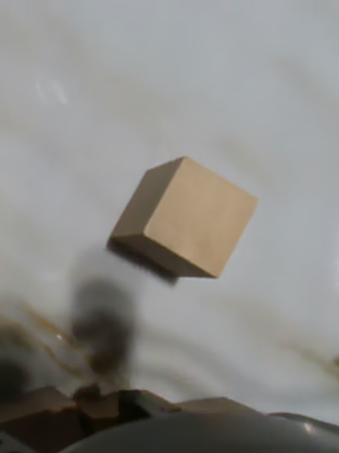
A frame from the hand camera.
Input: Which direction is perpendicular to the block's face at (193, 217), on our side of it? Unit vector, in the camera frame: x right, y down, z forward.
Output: (0.41, -0.05, -0.91)
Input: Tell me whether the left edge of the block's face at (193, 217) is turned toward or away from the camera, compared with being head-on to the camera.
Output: Toward the camera
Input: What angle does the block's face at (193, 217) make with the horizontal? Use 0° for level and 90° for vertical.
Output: 2°
